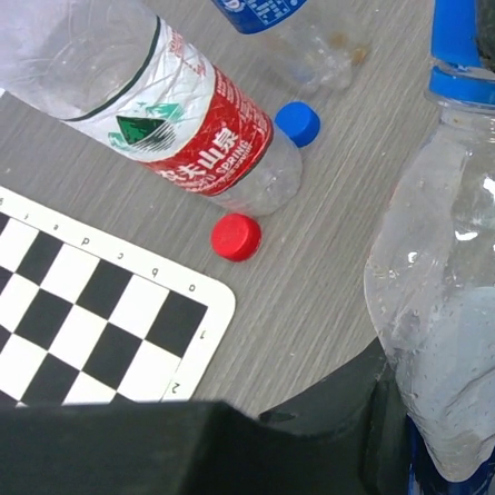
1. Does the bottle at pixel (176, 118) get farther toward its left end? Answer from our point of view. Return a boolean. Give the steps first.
Ends: left (11, 6); right (292, 198)
Axis, right to left (right, down, forward): x=-0.62, y=-0.31, z=-0.73
Result: false
